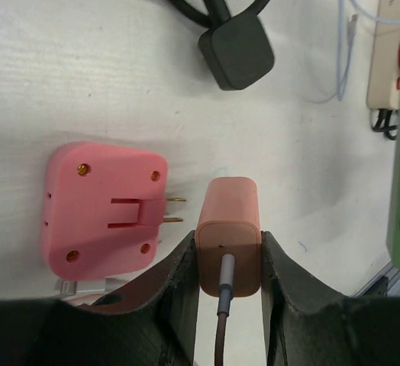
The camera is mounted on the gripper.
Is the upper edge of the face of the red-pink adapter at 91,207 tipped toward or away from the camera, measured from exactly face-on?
toward
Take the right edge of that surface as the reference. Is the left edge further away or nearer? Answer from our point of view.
nearer
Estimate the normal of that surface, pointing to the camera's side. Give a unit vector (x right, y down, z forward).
[0.63, 0.16, -0.76]
